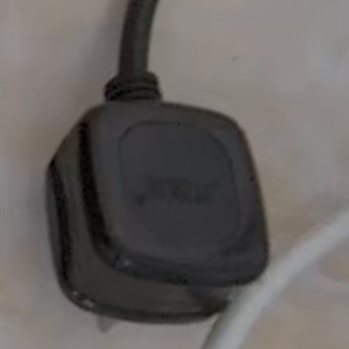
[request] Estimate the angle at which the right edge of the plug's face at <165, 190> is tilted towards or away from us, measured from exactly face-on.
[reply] away by 28 deg
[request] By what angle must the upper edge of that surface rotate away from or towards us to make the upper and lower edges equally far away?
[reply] turn it towards us by 28 deg
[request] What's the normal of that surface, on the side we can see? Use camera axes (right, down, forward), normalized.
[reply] [0.43, -0.43, -0.79]
